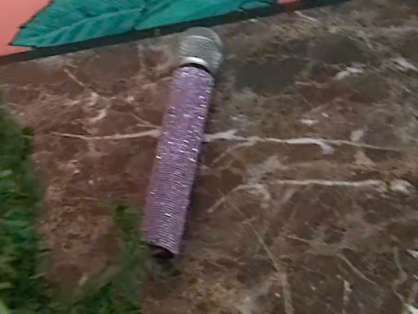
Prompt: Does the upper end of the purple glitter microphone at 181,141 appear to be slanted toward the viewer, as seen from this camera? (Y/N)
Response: N

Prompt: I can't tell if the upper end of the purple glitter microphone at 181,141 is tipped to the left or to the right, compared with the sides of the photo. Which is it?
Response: Right.

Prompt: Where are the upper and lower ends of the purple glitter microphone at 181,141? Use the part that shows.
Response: 205,28 and 156,254

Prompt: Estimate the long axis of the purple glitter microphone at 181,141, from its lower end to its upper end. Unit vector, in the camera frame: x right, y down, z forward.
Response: [0.18, -0.86, 0.47]

